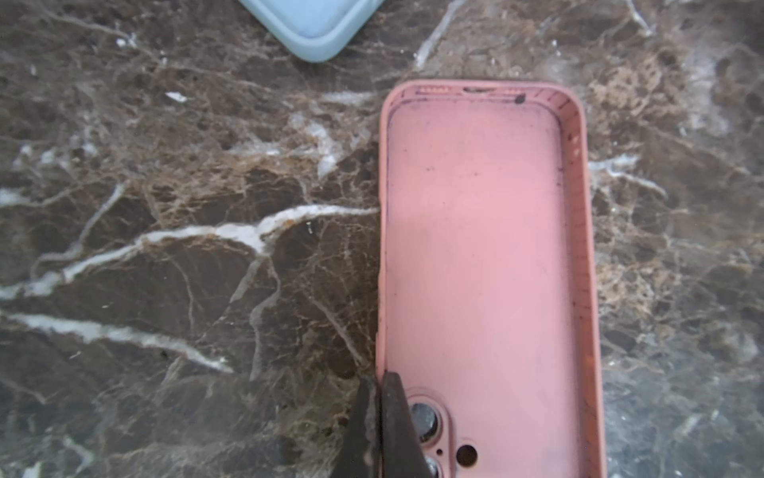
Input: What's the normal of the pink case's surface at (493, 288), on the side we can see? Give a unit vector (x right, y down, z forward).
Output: [0.06, -0.05, -1.00]
